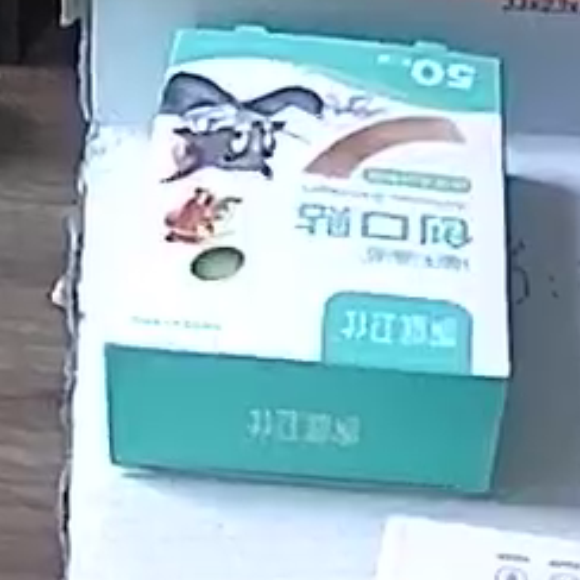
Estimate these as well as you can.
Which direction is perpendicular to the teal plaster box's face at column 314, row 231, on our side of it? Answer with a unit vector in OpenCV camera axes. x=0.05, y=-0.75, z=-0.66
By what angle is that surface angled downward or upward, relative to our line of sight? 50° up
